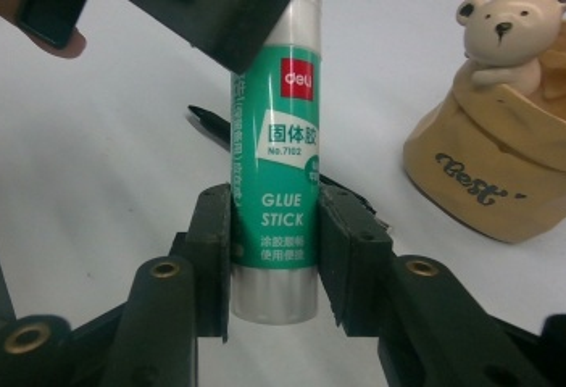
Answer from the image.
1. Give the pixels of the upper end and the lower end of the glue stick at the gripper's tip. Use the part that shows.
283,0 and 270,323
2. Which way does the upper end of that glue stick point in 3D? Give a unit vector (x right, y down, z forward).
(0.04, -0.99, -0.11)
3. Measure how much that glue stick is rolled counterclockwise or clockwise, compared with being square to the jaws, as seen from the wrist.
1 degree clockwise.
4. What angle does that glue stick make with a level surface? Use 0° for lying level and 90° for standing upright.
40 degrees.
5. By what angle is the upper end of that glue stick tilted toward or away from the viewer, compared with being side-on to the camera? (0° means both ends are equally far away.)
3 degrees toward the viewer.
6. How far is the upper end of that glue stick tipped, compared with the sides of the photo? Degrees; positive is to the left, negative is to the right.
-2
